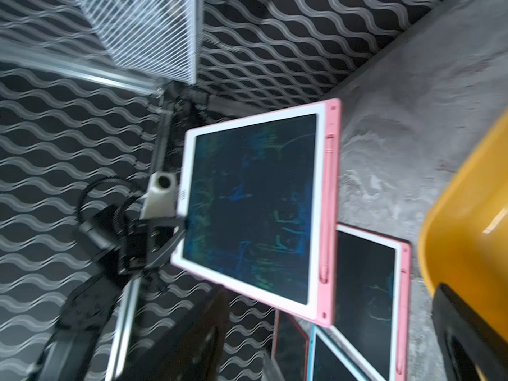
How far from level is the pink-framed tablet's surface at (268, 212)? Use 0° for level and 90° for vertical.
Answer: 27 deg
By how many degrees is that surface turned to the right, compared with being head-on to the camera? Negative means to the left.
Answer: -49
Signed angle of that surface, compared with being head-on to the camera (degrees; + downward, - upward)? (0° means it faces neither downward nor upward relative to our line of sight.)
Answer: -2
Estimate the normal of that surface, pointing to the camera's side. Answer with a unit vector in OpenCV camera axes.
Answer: x=-0.79, y=-0.08, z=-0.60
